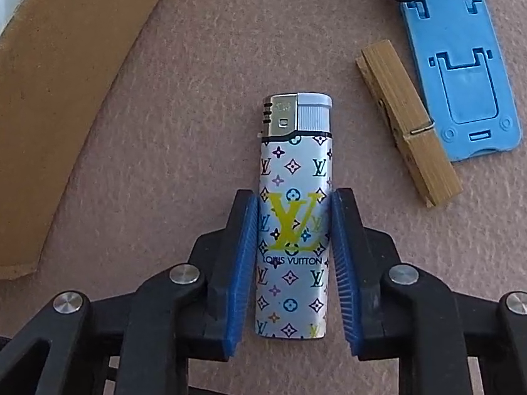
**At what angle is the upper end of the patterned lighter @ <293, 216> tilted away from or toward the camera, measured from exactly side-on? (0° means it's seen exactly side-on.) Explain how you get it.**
Ends: upper <296, 93>; lower <290, 338>
Axis, lower to upper (right, down, forward): [0.03, -1.00, -0.02]
Result: Toward by 4°.

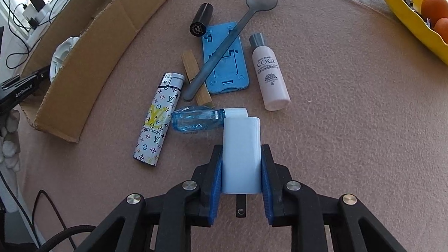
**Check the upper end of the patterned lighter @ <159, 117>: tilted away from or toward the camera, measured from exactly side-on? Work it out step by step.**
Ends: upper <176, 72>; lower <145, 162>
Axis, lower to upper (right, down, forward): [0.25, -0.94, 0.23]
Result: Away.

